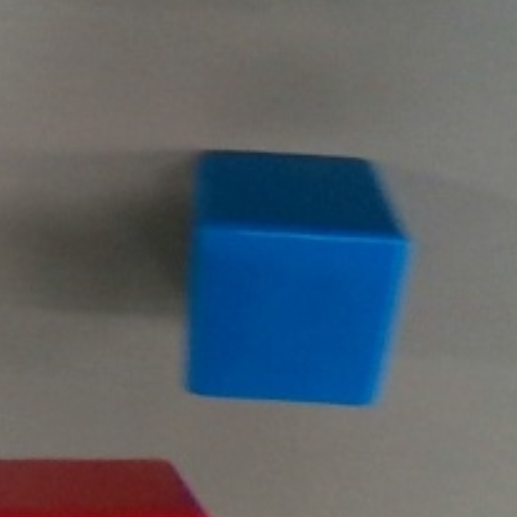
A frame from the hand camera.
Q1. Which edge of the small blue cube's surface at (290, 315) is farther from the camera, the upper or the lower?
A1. the lower edge

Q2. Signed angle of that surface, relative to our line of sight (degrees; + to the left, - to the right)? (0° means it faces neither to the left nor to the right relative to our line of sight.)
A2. -6

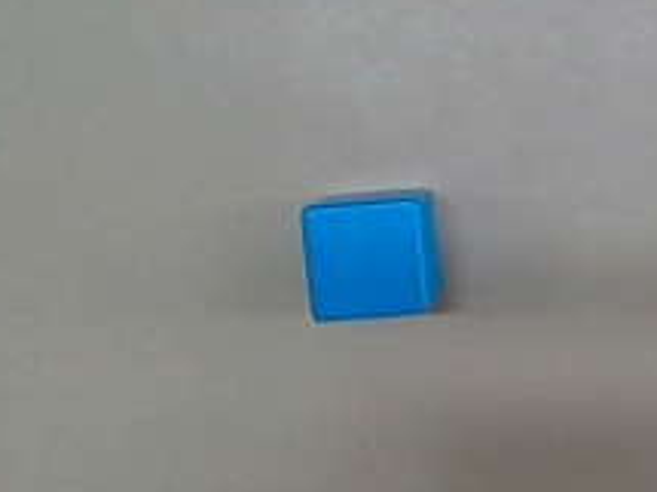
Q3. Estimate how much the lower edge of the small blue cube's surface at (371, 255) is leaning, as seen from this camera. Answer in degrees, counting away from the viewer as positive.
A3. 8

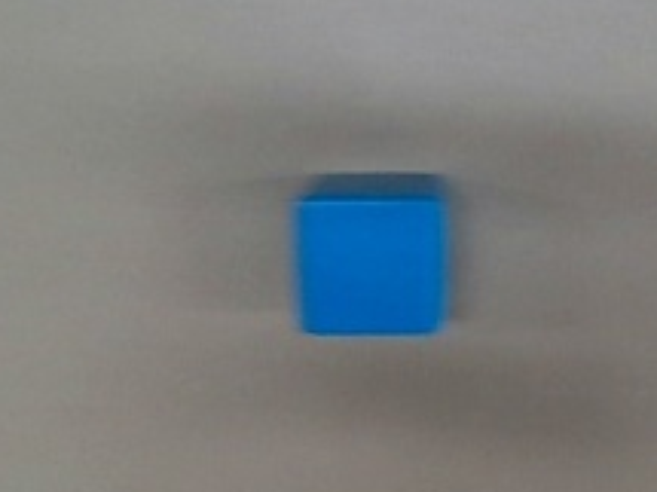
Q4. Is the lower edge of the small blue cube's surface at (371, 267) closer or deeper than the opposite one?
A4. deeper

